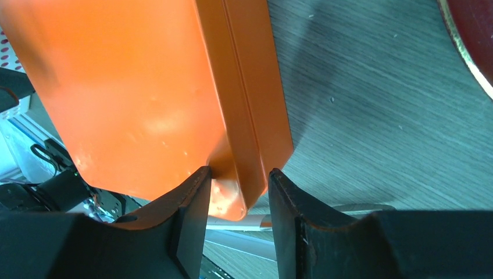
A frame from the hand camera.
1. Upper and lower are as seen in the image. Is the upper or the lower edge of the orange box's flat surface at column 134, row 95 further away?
the lower edge
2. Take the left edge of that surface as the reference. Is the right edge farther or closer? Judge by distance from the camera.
closer
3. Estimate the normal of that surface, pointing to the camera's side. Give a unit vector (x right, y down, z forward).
(-0.48, 0.43, -0.76)
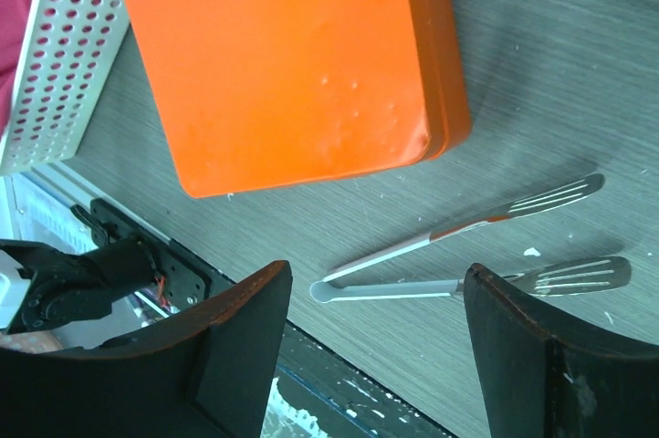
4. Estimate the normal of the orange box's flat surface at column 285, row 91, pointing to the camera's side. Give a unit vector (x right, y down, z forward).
(-0.55, 0.26, -0.80)
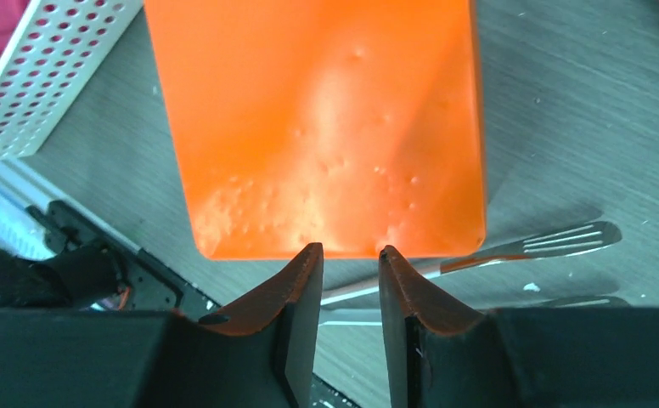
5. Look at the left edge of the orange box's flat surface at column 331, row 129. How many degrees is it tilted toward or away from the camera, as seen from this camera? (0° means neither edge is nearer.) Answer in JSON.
{"direction": "away", "degrees": 23}
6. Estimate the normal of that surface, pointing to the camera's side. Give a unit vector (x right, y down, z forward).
(-0.39, 0.21, -0.90)
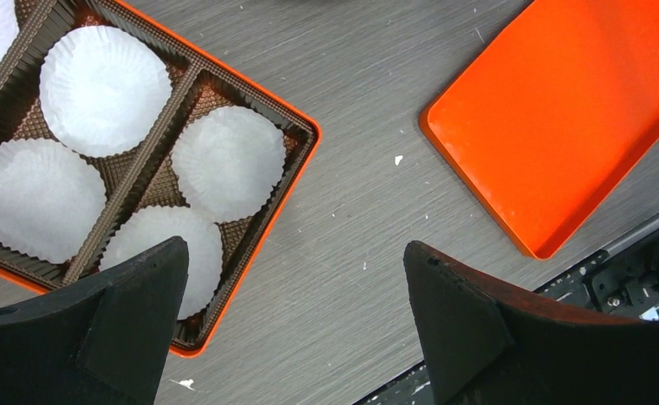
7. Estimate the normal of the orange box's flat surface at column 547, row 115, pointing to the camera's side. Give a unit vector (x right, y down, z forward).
(0.28, 0.03, -0.96)
